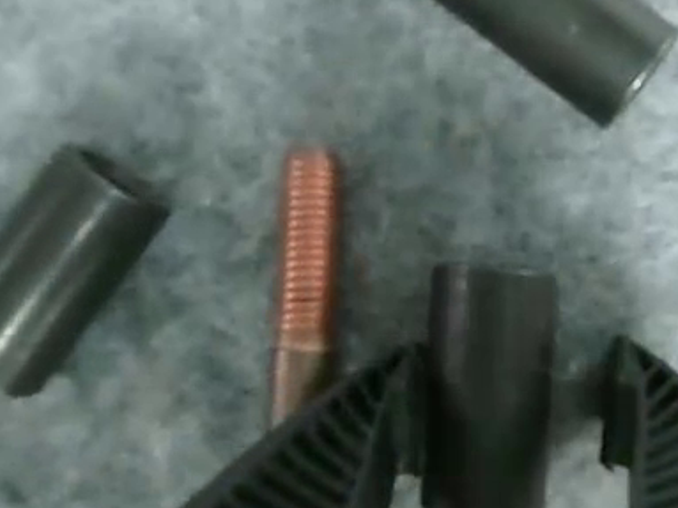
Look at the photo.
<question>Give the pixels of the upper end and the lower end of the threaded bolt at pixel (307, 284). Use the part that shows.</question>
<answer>(315, 148) and (298, 425)</answer>
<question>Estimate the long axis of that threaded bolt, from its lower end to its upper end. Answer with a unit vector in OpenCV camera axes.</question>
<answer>(0.05, -1.00, 0.09)</answer>
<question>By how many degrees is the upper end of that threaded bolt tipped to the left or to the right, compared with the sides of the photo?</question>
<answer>right by 3 degrees</answer>
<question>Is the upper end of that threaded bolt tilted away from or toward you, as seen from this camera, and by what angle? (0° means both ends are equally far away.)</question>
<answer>away by 3 degrees</answer>
